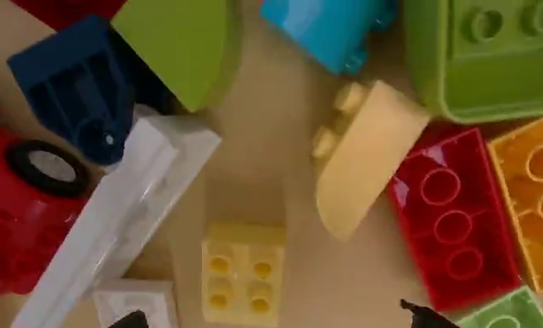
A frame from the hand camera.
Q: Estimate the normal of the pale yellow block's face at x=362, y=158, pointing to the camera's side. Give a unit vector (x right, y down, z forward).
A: x=-0.10, y=0.23, z=-0.97
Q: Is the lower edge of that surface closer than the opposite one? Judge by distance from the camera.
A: no
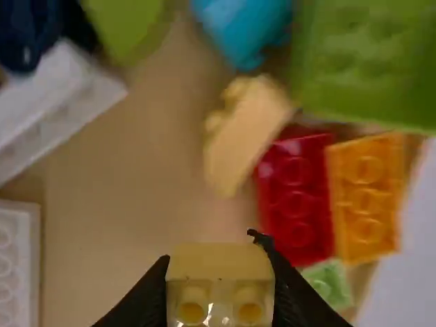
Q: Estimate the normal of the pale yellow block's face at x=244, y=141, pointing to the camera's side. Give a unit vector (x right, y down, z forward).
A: x=0.05, y=0.26, z=-0.97
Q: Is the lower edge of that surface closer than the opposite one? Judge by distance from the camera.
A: no
